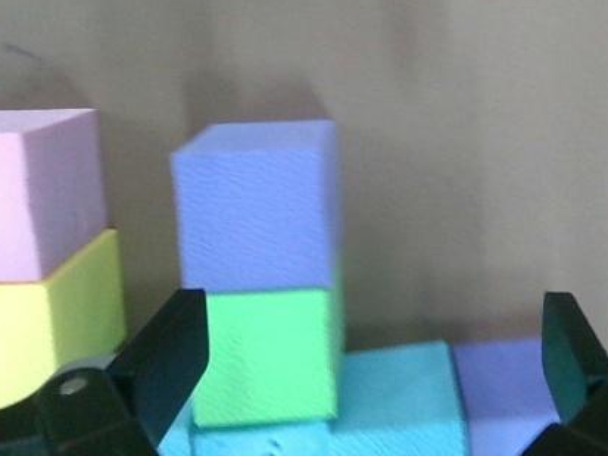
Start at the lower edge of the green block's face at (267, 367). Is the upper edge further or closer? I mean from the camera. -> closer
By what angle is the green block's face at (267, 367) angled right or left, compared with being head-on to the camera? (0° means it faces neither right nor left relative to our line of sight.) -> left by 7 degrees
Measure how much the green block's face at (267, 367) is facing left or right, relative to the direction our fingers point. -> right by 7 degrees
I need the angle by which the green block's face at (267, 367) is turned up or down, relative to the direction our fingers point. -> down by 4 degrees
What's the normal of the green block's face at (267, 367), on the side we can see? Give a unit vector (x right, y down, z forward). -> [-0.06, 0.35, -0.93]
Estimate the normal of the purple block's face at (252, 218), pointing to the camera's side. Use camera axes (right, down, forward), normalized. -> [-0.06, 0.36, -0.93]
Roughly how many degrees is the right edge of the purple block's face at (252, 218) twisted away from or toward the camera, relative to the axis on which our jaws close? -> away from the camera by 6 degrees
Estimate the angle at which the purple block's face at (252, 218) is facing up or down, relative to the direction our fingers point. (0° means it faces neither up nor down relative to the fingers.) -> down by 5 degrees
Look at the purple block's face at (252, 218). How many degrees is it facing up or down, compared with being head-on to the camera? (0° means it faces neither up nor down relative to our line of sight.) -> down by 20 degrees
